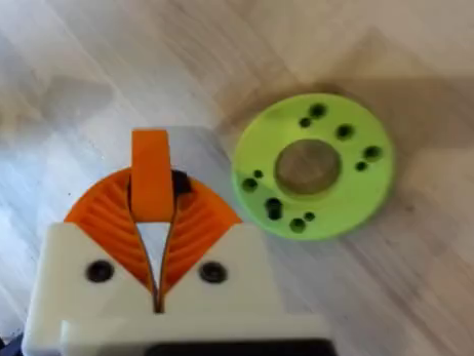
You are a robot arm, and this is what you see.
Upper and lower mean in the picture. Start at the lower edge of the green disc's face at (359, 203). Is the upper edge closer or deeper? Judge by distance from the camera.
closer
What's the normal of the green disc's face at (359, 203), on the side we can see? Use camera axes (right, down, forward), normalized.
x=-0.14, y=0.17, z=-0.98
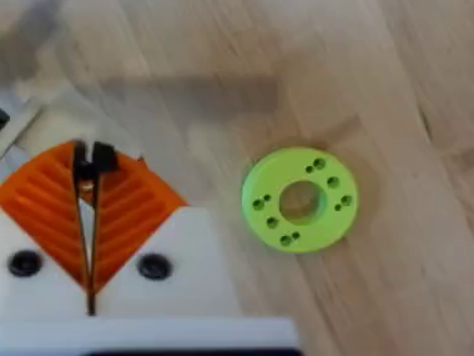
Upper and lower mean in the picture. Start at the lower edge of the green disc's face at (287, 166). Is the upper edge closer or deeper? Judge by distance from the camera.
closer
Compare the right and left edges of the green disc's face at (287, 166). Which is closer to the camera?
the left edge
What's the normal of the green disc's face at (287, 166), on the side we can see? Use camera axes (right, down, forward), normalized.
x=0.23, y=0.16, z=-0.96
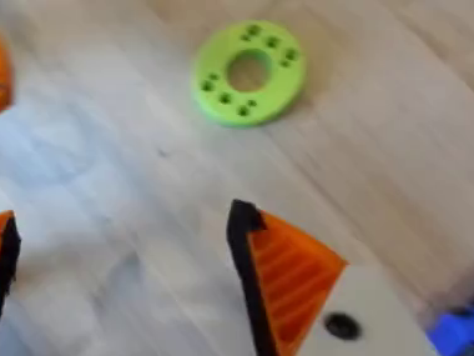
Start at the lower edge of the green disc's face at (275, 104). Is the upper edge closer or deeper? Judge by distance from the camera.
deeper
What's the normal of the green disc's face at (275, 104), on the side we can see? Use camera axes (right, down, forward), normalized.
x=0.05, y=-0.21, z=-0.98
